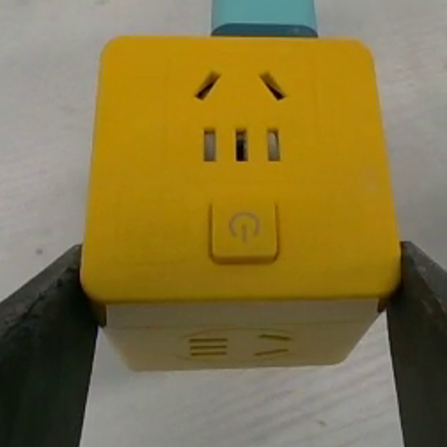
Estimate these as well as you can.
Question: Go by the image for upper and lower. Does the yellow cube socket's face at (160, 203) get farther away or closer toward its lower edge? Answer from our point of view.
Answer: Closer.

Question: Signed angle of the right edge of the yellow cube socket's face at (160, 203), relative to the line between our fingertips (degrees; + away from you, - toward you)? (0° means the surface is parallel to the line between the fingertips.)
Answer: 5

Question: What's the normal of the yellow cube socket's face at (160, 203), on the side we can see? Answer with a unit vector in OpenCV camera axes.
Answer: (0.03, -0.31, -0.95)

